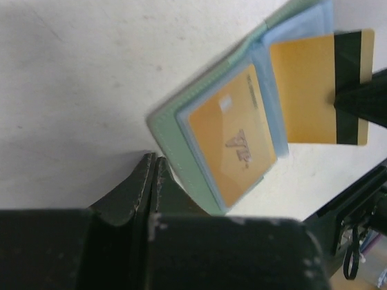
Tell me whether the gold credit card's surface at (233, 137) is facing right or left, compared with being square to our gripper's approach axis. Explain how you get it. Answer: Normal (right, down, forward): [0.61, 0.31, -0.73]
Fingers: [-0.05, -0.81, 0.59]
Result: Right
